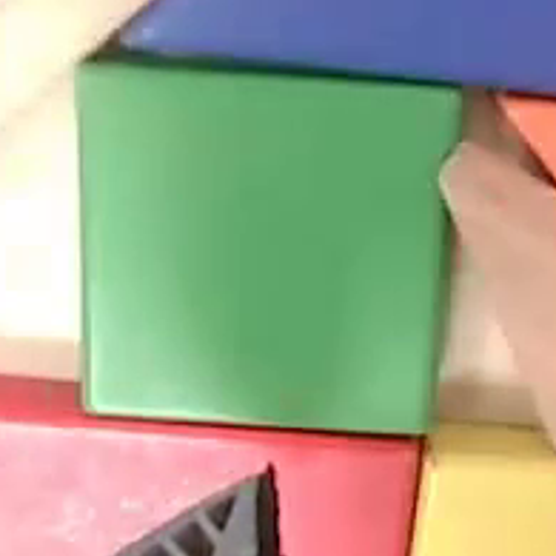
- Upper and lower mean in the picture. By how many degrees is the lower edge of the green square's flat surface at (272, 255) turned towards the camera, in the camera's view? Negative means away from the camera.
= -21
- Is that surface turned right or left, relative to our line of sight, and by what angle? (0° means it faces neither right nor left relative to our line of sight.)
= 3° left
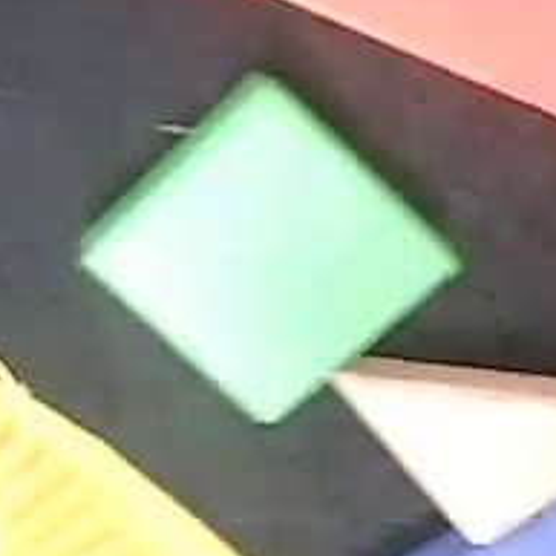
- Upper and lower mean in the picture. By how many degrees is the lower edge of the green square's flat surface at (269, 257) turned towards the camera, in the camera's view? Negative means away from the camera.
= -24
